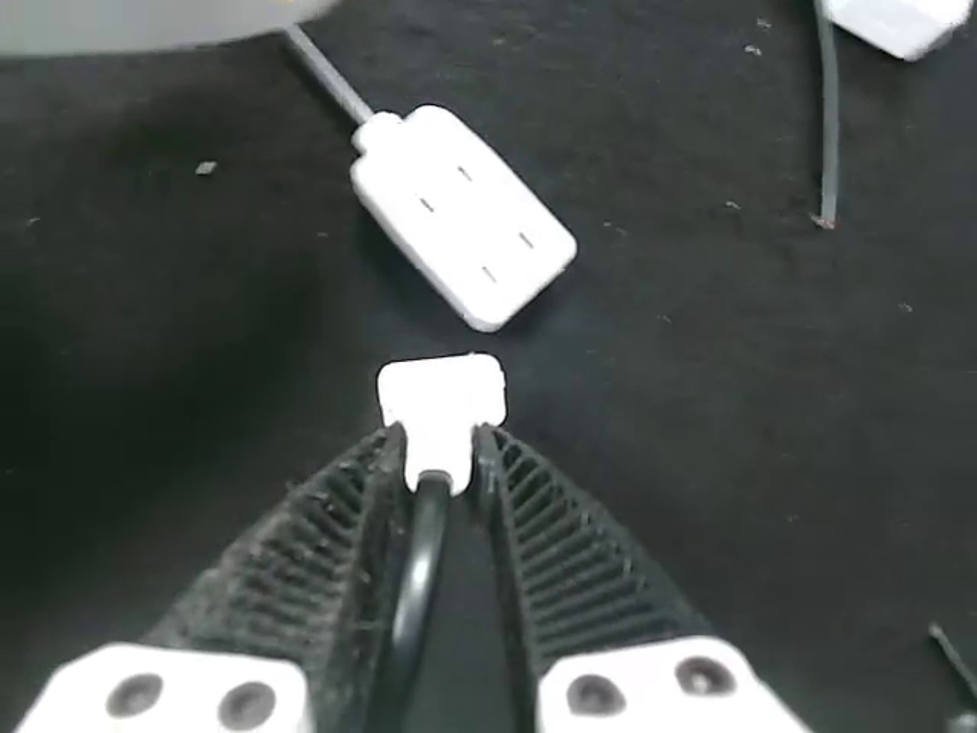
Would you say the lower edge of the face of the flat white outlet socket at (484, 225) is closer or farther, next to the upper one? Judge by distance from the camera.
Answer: closer
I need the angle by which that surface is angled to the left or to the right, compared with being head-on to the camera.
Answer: 7° to the right
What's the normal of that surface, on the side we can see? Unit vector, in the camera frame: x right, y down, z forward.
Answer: x=0.13, y=-0.08, z=-0.99
